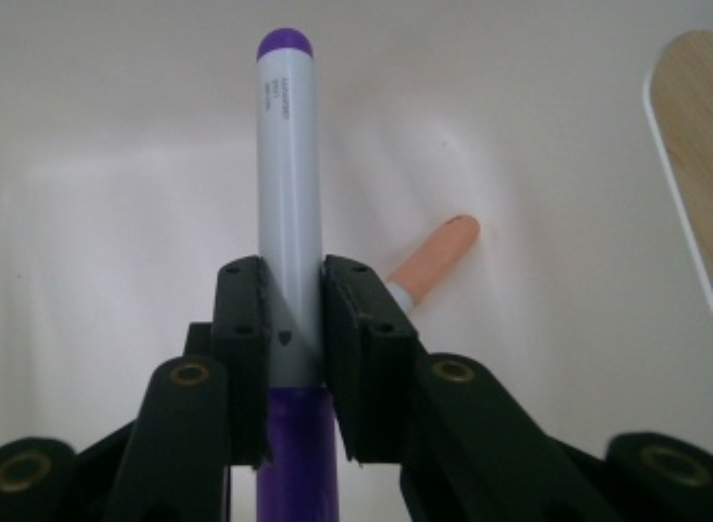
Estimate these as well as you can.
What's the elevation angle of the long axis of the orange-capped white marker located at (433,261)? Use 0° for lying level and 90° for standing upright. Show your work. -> Ends: right (475,219); left (393,300)
Axis, left to right (right, down, forward): [0.68, -0.67, 0.30]
Up: [0.23, -0.20, -0.95]
Result: 1 degree
